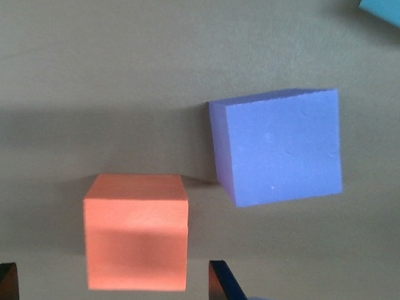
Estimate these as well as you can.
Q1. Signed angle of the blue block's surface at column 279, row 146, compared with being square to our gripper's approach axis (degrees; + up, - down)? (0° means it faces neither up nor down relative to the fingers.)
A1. -3

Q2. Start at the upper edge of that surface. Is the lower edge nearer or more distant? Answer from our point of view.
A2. more distant

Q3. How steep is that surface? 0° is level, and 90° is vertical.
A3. 1 deg

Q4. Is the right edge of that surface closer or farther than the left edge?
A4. farther

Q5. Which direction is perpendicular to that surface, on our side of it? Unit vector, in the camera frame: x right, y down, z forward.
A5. (0.13, 0.17, -0.98)

